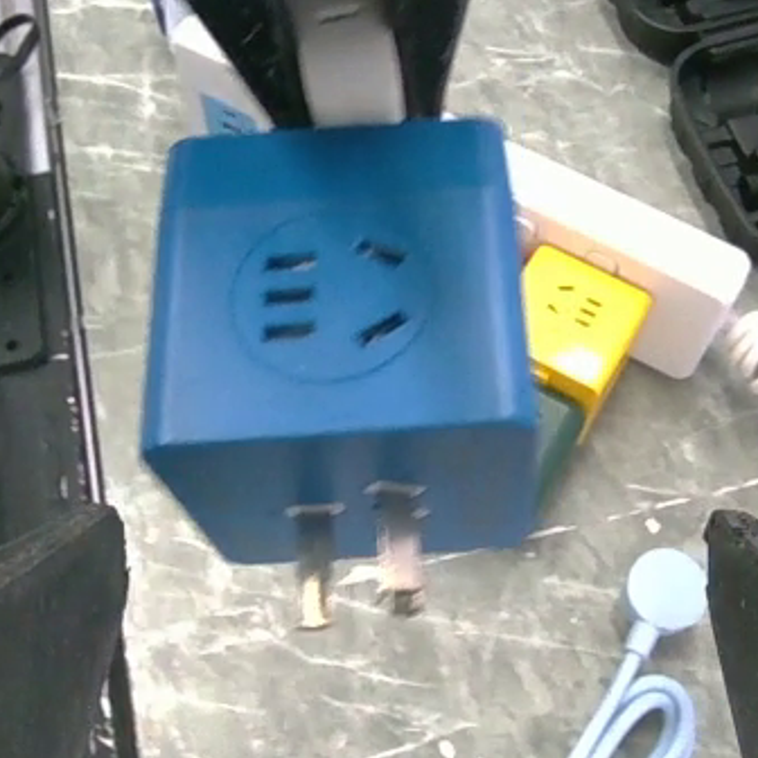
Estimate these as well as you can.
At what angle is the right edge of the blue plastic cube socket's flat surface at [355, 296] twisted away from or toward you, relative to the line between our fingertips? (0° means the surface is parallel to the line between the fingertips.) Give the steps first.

Normal (right, down, forward): x=-0.13, y=-0.46, z=-0.88
Line between the fingertips: x=1.00, y=0.00, z=-0.08
Result: toward by 3 degrees

